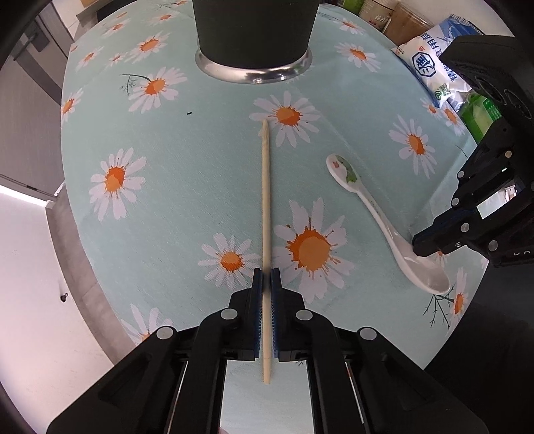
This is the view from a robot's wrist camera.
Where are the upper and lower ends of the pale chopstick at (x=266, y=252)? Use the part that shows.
(x=265, y=119) and (x=267, y=384)
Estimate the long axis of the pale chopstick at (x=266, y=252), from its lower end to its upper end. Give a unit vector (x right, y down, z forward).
[-0.01, -0.99, 0.16]
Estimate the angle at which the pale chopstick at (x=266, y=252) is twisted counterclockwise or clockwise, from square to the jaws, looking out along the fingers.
CCW by 1°.
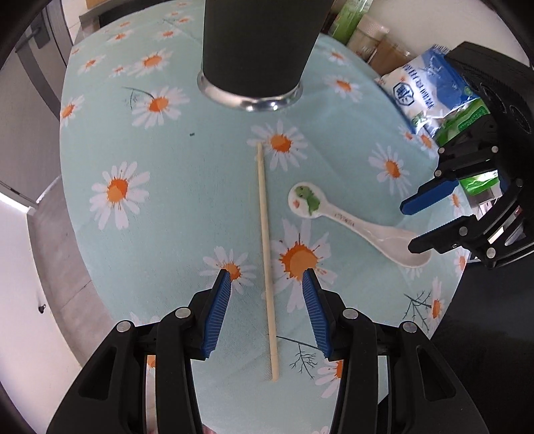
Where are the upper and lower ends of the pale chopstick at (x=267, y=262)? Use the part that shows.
(x=259, y=142) and (x=275, y=381)
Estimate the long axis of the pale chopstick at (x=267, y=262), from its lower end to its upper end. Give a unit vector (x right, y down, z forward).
[-0.07, -0.96, 0.26]
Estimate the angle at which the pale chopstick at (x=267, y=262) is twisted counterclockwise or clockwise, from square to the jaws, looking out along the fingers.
CCW by 5°.
